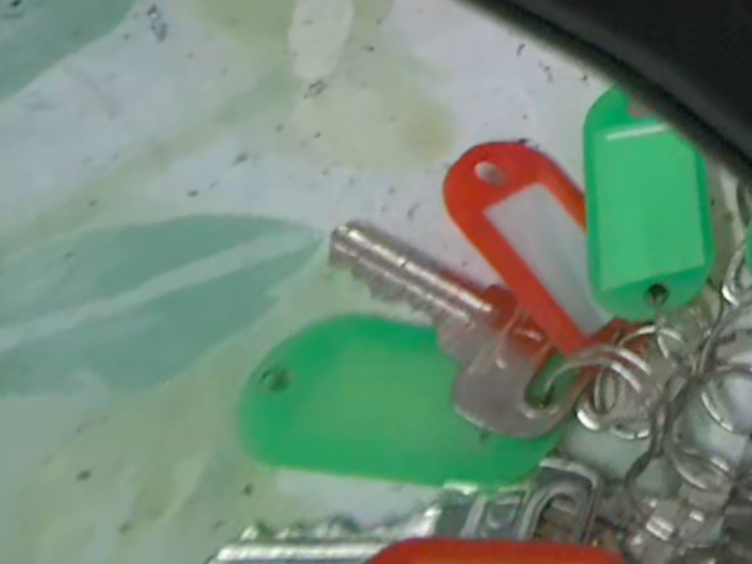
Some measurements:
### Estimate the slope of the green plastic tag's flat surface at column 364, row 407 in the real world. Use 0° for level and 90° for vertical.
6 degrees

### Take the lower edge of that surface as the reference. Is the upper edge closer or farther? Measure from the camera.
farther

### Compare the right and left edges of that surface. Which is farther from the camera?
left

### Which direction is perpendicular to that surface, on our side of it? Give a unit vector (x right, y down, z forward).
x=-0.22, y=-0.25, z=-0.94

